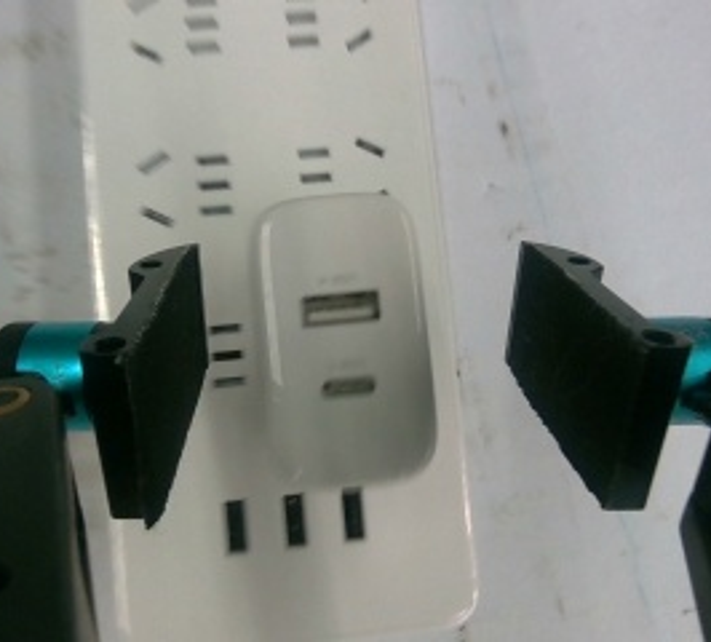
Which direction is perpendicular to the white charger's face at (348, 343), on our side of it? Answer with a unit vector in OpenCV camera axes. [0.06, -0.08, -1.00]
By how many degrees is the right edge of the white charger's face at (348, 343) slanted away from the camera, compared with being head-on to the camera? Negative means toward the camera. 3
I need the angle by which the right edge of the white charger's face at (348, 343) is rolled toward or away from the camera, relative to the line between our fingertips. 1° toward
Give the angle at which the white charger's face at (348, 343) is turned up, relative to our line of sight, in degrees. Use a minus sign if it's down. 2
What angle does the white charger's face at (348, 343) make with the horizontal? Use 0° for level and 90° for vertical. 3°
